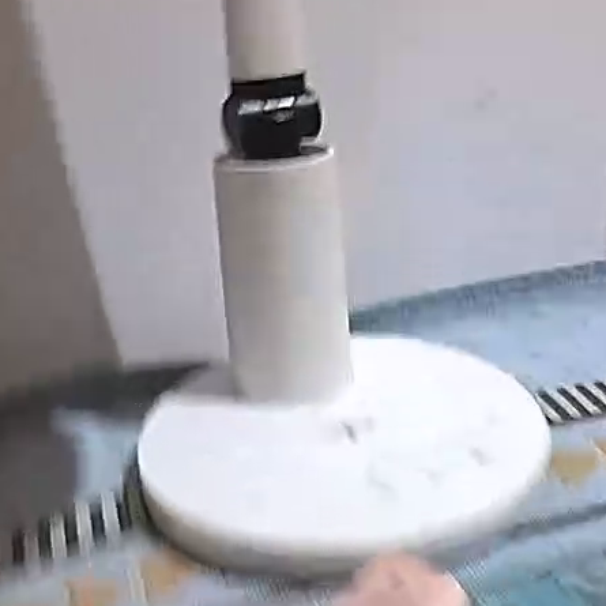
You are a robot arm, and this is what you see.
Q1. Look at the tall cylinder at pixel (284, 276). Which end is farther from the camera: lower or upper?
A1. the lower end

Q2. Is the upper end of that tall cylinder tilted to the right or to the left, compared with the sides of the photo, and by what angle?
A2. 5 degrees to the left

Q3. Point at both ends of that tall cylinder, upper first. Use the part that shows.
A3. (272, 150) and (296, 402)

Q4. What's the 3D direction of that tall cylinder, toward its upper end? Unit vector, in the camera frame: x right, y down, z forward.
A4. (-0.08, -0.93, -0.36)

